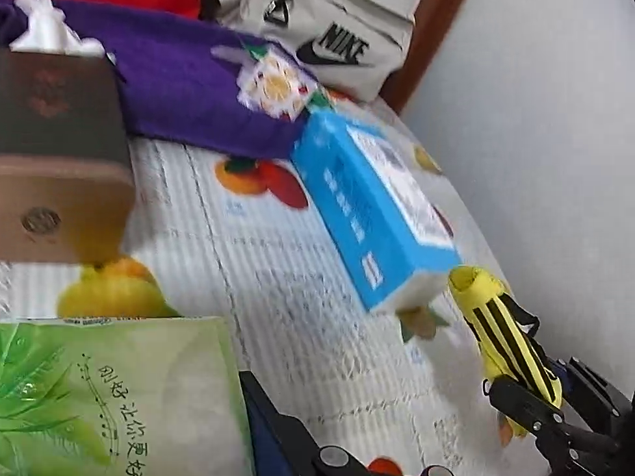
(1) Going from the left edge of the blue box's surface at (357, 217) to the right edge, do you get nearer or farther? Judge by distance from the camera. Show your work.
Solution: Normal (right, down, forward): (-0.76, 0.01, -0.65)
Result: nearer
